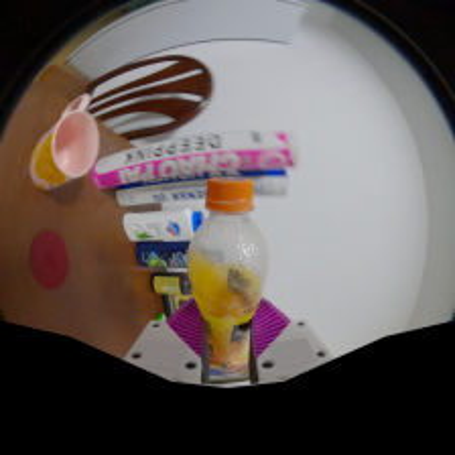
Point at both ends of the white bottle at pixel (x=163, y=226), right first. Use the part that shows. (x=202, y=224) and (x=124, y=229)
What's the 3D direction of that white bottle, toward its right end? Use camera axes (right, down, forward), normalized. x=1.00, y=-0.06, z=-0.03
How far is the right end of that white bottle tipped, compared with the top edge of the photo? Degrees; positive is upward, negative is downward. 4
